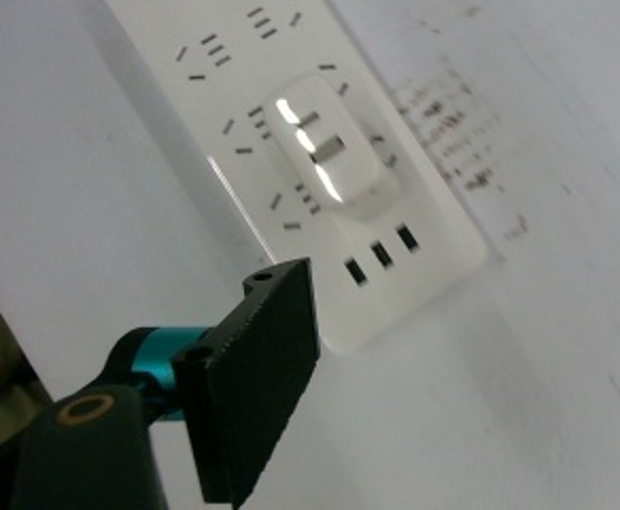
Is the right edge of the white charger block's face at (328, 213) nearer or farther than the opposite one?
Nearer
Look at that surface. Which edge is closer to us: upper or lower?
The lower edge
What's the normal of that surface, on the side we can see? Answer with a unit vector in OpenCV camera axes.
(-0.25, -0.09, -0.97)
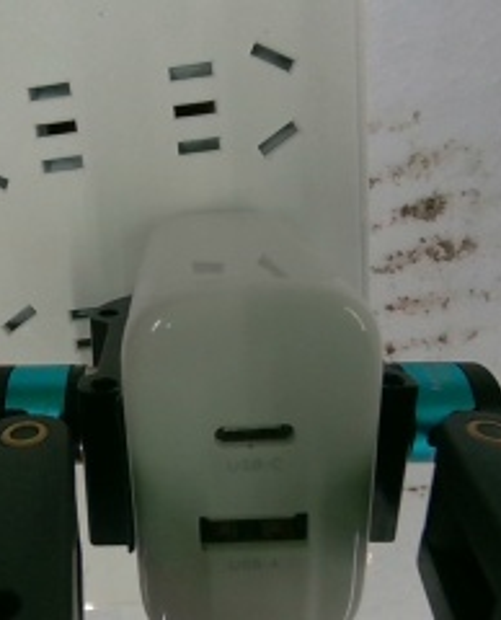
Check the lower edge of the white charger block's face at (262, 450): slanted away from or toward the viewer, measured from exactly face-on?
Away
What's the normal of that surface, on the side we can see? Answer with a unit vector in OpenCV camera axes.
(0.17, 0.31, -0.94)
